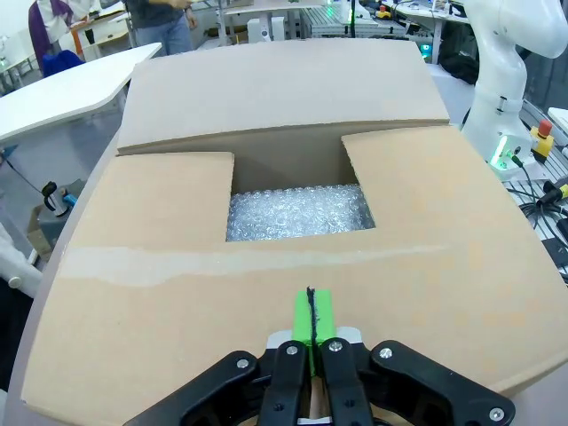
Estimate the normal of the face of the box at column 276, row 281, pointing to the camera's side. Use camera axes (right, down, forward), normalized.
x=-0.06, y=-0.73, z=-0.68
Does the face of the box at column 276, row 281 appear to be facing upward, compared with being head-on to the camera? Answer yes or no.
Yes
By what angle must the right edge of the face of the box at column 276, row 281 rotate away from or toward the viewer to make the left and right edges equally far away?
Turn it 5° away from the viewer
